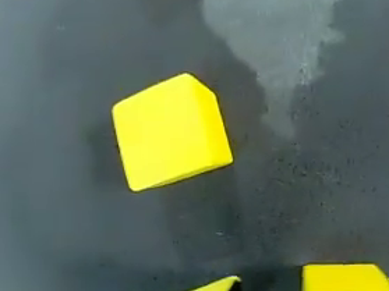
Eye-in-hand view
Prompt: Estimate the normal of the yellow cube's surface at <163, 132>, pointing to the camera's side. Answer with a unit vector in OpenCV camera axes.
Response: (-0.28, -0.01, -0.96)

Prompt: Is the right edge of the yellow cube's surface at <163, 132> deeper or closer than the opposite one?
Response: Closer

